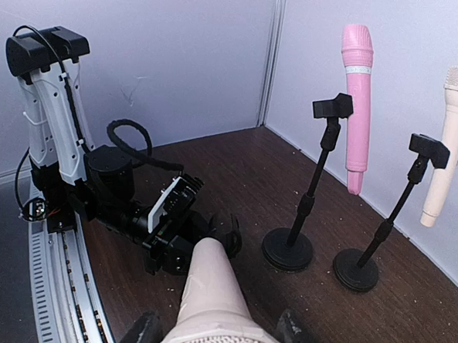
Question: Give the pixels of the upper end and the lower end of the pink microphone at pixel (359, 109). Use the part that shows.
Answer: (354, 25) and (354, 194)

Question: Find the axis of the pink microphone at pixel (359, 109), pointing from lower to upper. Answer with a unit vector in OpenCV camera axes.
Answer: [-0.03, -0.97, -0.23]

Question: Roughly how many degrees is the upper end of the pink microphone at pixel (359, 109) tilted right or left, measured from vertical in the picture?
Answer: 0°

